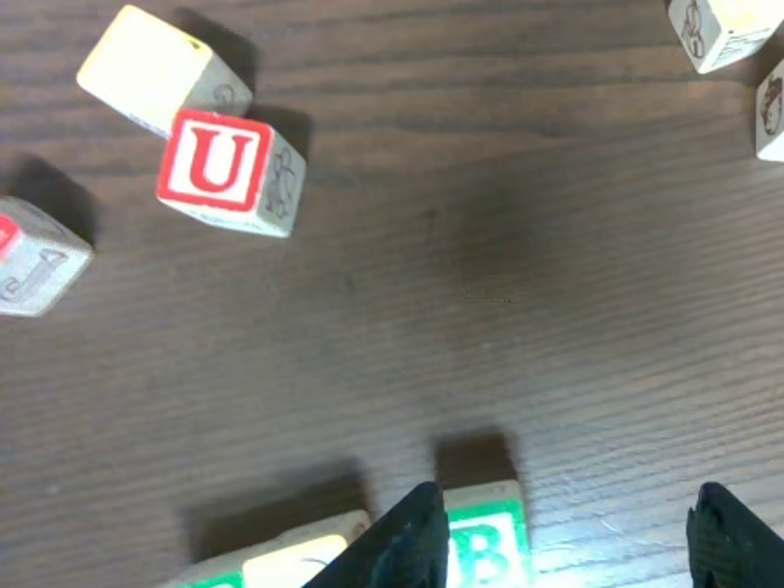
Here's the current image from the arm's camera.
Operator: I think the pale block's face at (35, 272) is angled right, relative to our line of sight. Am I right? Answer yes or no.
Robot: Yes.
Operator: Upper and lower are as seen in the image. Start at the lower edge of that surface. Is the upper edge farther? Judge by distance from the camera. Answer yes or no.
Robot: No.
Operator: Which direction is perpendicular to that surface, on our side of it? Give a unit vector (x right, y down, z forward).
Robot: x=0.79, y=0.57, z=-0.23
